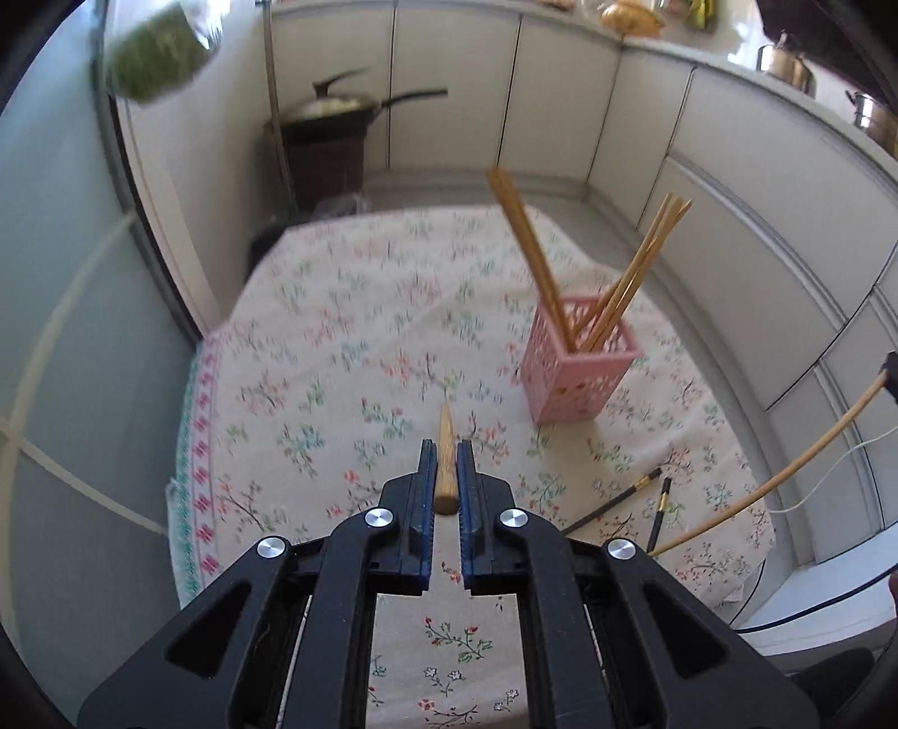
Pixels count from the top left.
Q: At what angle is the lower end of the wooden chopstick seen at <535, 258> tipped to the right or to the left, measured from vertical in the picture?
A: Right by 23°
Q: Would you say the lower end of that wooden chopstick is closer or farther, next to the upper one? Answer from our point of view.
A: Farther
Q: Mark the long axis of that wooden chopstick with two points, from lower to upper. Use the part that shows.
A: <571, 352> and <492, 167>
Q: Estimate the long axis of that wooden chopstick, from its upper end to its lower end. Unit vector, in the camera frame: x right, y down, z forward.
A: [0.46, 0.76, 0.46]
